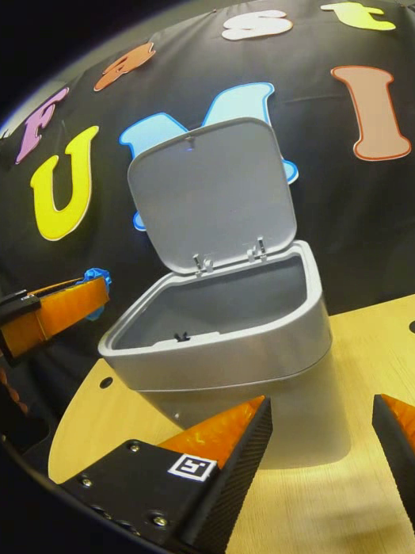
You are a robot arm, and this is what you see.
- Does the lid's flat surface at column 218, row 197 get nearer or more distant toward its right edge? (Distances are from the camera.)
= nearer
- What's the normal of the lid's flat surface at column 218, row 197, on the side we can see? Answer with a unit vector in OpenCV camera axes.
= x=-0.23, y=0.47, z=-0.86
